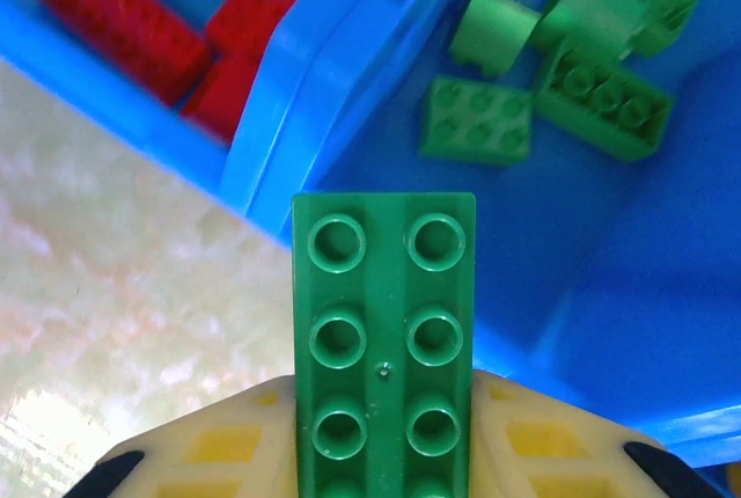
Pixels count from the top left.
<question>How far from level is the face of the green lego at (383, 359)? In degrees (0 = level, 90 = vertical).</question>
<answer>11°.</answer>
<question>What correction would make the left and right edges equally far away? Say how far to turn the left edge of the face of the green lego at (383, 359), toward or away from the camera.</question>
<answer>Turn it away from the camera by 5°.</answer>
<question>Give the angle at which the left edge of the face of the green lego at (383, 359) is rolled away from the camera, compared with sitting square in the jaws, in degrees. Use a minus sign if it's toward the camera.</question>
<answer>-4</answer>
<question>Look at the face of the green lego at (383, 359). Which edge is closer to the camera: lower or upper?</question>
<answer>Upper.</answer>
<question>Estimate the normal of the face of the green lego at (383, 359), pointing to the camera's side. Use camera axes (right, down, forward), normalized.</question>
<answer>[0.06, 0.12, -0.99]</answer>
